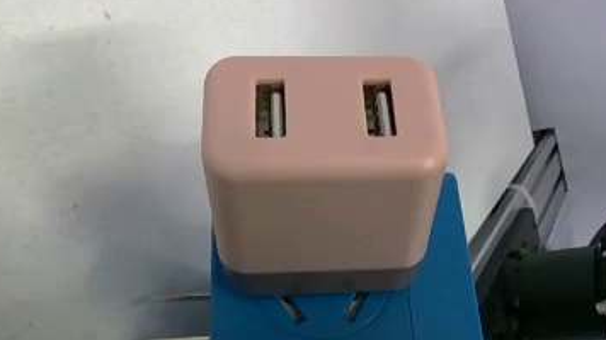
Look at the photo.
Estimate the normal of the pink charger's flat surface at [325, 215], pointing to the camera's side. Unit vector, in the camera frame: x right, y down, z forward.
x=0.04, y=0.76, z=-0.65
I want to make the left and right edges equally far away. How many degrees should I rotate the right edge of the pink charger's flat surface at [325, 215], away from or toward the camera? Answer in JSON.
{"turn": "toward", "degrees": 6}
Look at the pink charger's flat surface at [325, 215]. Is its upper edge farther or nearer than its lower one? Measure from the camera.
nearer
